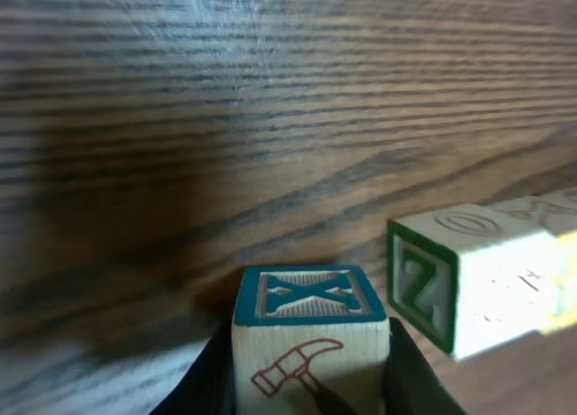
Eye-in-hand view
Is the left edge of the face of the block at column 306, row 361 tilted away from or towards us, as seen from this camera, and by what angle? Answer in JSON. {"direction": "towards", "degrees": 5}
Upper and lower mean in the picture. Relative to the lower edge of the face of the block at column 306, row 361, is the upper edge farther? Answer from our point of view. No
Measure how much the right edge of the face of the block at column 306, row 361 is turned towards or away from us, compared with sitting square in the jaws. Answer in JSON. {"direction": "away", "degrees": 4}
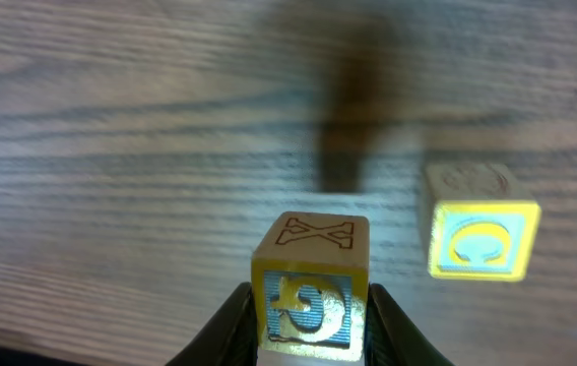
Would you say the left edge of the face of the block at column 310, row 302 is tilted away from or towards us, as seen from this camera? Away
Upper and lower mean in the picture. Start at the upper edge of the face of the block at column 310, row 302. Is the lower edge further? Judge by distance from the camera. Yes
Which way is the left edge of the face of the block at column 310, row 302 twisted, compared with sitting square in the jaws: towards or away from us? Away
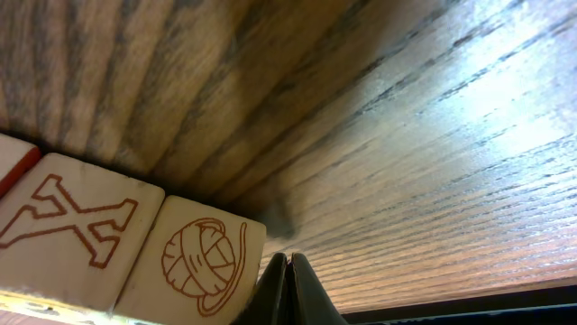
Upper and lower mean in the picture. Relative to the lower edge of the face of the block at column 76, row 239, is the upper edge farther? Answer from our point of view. Yes
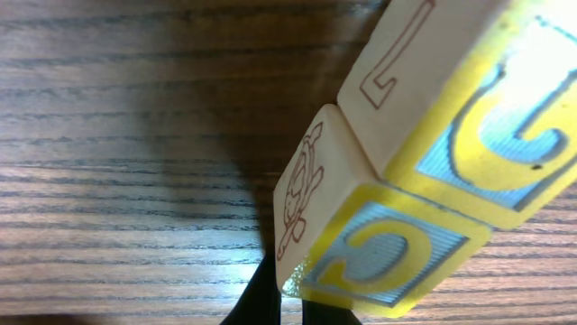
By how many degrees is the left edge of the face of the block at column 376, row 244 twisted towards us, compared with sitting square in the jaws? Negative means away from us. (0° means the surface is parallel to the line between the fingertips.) 0
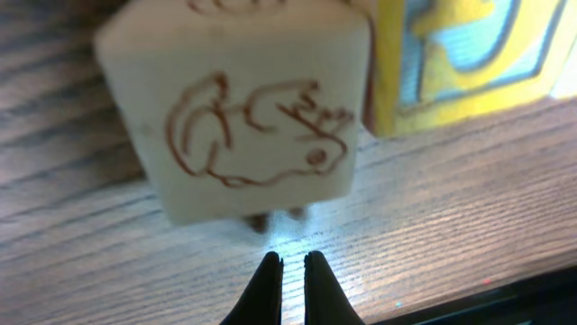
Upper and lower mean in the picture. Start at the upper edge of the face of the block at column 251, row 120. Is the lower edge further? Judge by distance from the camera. Yes
